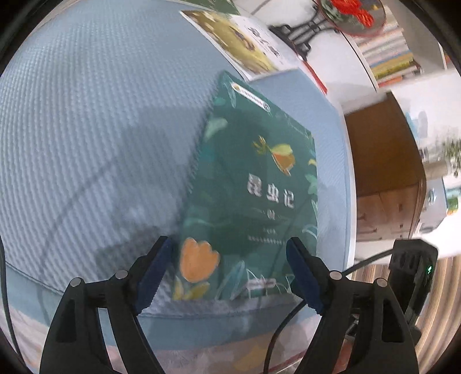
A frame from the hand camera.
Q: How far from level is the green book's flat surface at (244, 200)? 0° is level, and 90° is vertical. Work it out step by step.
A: Normal (right, down, forward): (0.54, -0.19, -0.82)
Up: (0.56, -0.18, -0.81)
Result: 1 degree
